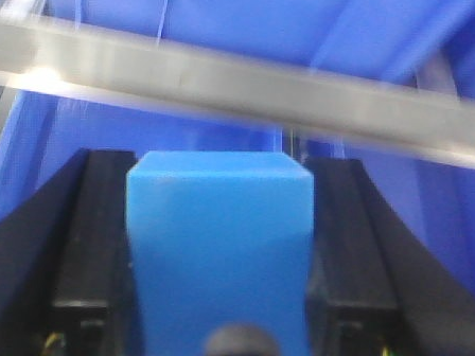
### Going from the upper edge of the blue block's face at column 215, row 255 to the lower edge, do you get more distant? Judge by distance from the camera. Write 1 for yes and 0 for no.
1

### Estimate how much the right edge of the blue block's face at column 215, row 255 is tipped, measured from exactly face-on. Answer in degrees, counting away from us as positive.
5

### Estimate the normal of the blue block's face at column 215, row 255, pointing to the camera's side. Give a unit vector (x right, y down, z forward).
x=0.13, y=0.30, z=-0.95

